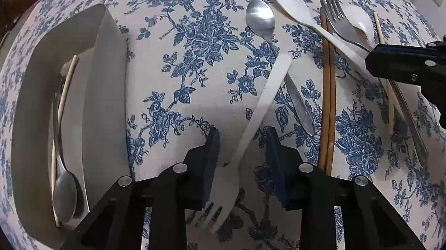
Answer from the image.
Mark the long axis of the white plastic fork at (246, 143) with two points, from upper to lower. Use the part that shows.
(285, 53) and (203, 229)
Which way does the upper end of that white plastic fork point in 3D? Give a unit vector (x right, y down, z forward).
(0.45, -0.86, 0.24)
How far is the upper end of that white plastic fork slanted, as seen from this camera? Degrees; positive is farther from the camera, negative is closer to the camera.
16
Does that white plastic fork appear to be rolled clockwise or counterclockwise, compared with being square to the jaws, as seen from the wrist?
CW
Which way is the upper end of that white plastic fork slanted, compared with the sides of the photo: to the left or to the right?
right
